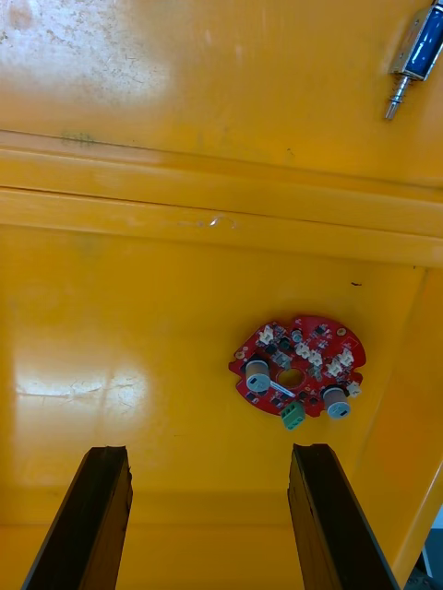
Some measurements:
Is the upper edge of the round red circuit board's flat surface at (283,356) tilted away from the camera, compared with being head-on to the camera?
no
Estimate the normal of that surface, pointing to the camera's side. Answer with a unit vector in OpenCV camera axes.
[0.01, 0.50, -0.87]
